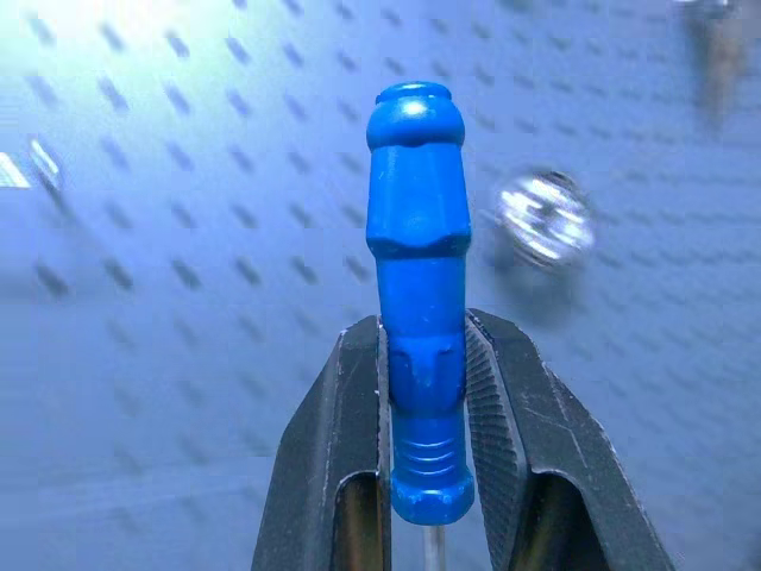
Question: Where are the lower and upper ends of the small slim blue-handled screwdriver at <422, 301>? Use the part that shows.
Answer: <432, 525> and <411, 82>

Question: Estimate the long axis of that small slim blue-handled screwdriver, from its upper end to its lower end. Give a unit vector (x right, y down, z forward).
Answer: x=0.05, y=0.99, z=0.10

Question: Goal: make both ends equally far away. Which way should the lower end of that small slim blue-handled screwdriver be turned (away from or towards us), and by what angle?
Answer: Turn it towards us by 9 deg.

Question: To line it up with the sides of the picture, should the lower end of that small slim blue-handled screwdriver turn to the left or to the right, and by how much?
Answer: Turn it to the left by 3 deg.

